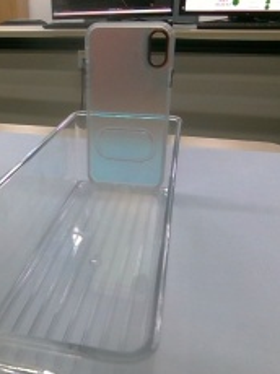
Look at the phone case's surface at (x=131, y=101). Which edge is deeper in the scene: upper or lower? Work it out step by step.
Normal (right, down, forward): x=-0.09, y=0.44, z=-0.89
Result: The lower edge.
